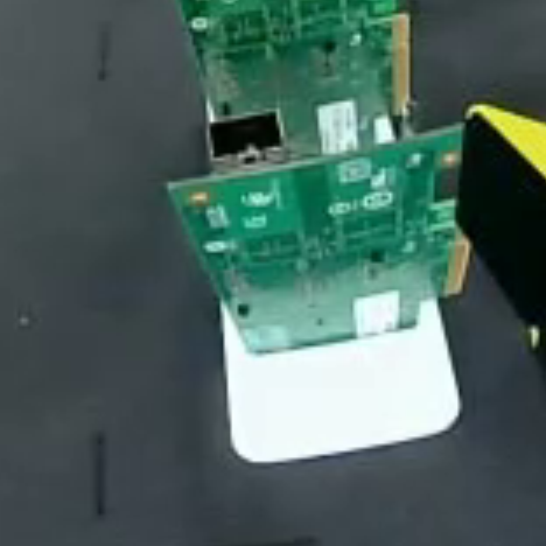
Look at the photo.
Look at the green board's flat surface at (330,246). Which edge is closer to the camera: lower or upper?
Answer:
Upper.
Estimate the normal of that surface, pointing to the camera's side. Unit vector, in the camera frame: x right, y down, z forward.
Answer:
(0.11, 0.90, -0.42)
